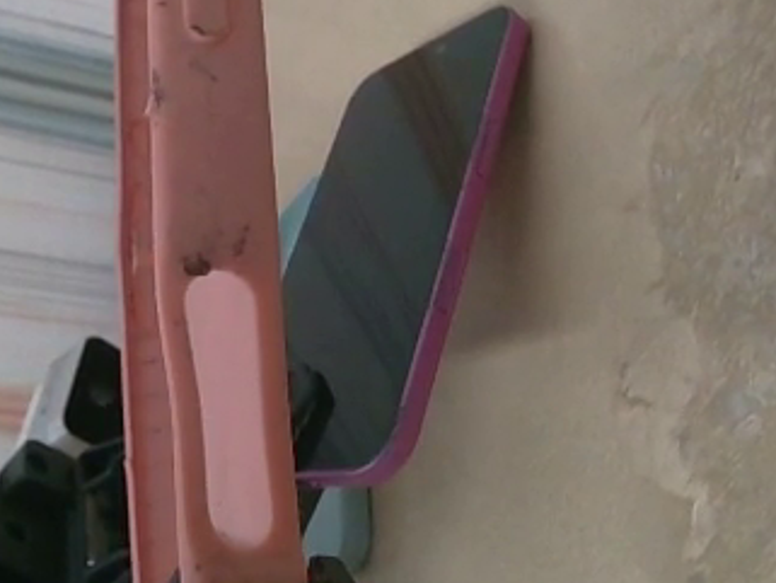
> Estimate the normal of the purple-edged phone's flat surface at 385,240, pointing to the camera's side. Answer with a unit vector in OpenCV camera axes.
[-0.70, -0.50, -0.51]
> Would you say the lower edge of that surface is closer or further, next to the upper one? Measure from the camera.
Closer
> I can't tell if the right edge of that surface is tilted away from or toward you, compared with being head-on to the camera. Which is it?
Toward
